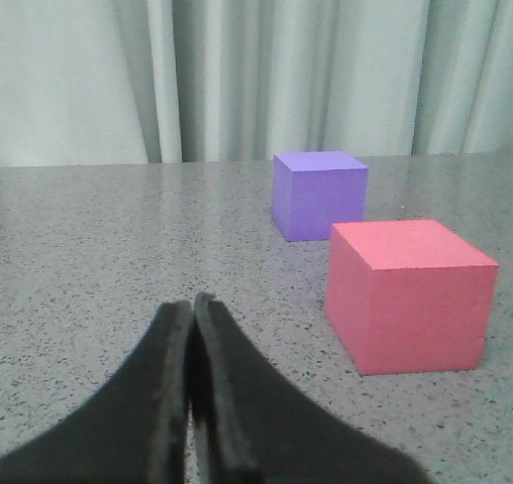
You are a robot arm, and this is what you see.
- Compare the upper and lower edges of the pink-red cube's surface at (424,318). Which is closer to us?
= Upper.
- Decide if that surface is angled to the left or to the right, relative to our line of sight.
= Right.
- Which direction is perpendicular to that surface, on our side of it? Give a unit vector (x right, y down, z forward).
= (0.16, 0.39, -0.91)
